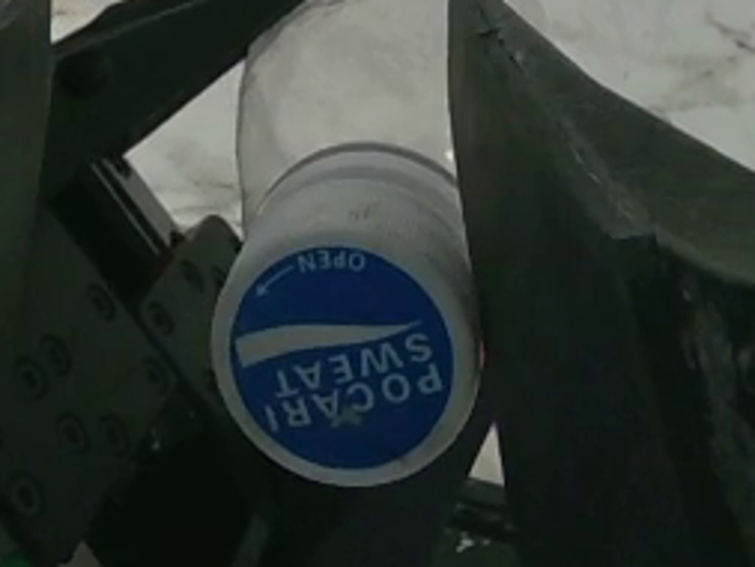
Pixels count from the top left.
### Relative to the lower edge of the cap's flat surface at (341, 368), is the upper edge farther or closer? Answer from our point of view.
closer

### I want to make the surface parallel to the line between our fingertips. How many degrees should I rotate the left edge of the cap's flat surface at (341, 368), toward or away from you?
turn it 13° toward me

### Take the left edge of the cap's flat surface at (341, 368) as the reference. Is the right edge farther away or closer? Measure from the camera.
closer

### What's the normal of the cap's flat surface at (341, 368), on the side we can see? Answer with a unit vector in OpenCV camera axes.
x=-0.17, y=0.45, z=-0.88

